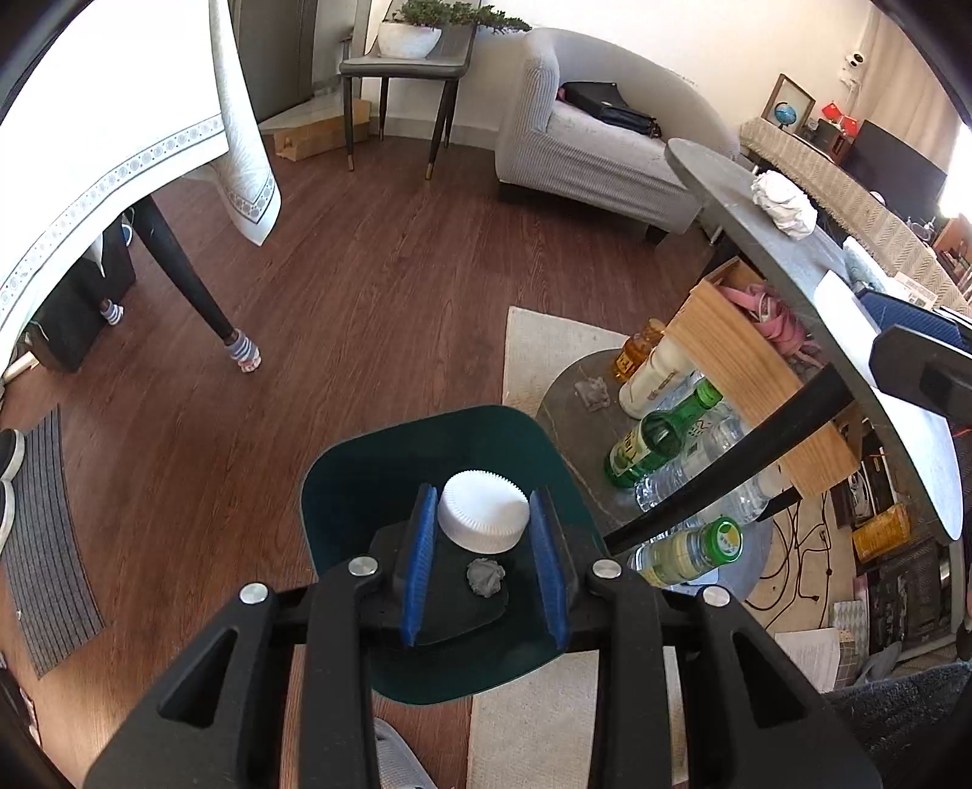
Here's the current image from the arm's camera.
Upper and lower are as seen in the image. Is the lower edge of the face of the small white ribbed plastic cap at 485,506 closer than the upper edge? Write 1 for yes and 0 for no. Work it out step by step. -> Normal (right, down, forward): [0.22, -0.81, -0.54]
Result: 1
